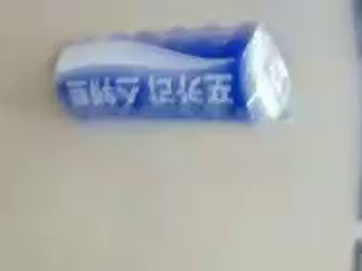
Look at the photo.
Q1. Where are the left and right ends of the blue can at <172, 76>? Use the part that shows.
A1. <55, 82> and <289, 77>

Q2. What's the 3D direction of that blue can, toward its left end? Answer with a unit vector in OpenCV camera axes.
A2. [-0.83, 0.00, 0.56]

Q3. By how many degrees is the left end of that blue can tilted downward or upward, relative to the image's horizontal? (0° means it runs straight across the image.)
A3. Downward by 1°

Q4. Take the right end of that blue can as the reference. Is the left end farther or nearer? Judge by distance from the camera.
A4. Farther

